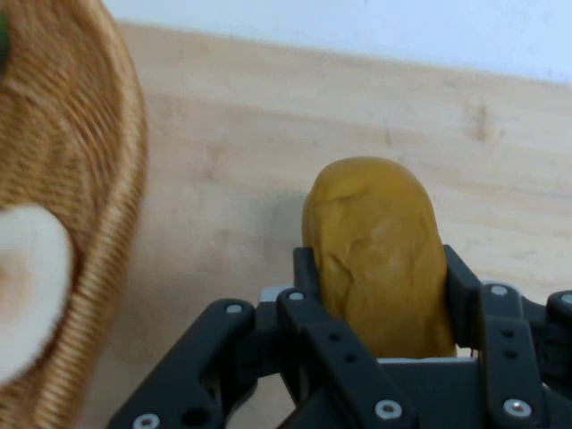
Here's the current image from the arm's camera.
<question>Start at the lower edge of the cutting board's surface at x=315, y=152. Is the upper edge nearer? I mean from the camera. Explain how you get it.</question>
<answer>Normal (right, down, forward): x=-0.01, y=-0.33, z=-0.94
Result: no</answer>
